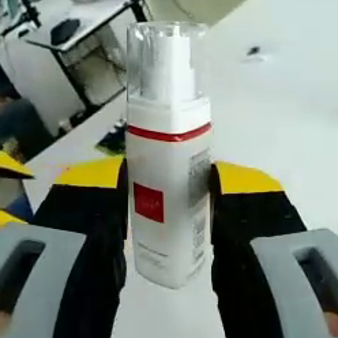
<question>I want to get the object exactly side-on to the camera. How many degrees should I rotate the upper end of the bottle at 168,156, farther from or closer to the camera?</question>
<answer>turn it farther from the camera by 28 degrees</answer>
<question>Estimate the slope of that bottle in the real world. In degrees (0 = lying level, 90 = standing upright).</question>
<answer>59 degrees</answer>
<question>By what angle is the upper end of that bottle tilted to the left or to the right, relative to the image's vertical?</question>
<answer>left by 3 degrees</answer>
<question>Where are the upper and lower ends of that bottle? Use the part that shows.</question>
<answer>161,21 and 176,288</answer>
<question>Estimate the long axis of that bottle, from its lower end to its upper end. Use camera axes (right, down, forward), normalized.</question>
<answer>[-0.05, -0.91, -0.41]</answer>
